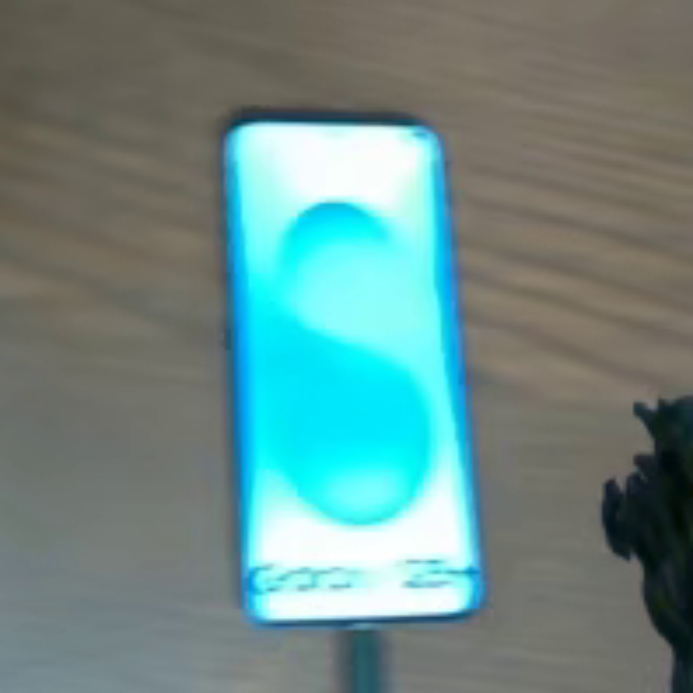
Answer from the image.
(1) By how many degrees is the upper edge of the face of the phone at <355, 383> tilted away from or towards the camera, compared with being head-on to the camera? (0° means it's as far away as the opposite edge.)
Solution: 3° away
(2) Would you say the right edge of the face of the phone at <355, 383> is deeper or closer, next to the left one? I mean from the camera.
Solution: Deeper
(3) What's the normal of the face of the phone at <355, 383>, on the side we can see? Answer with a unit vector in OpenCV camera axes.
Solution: (0.35, -0.08, -0.93)
